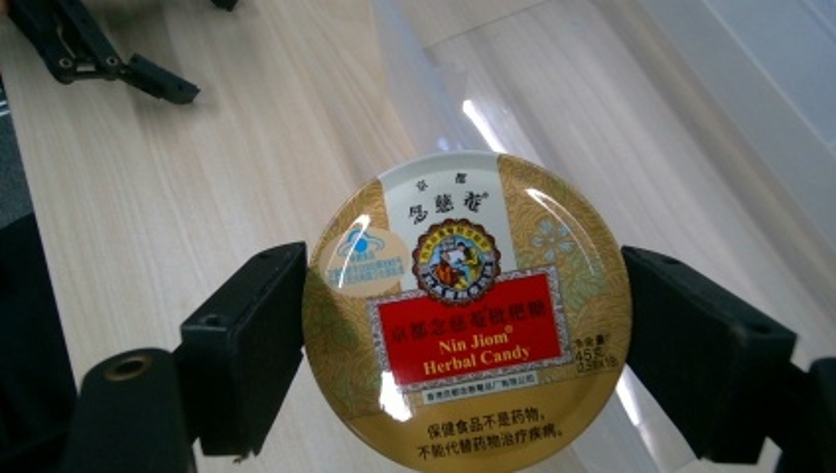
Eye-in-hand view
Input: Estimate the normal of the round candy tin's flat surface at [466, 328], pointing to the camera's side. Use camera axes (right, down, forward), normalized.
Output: x=-0.02, y=-0.03, z=-1.00
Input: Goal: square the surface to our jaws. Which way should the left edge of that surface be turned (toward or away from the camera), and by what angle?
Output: Turn it toward the camera by 2 degrees.
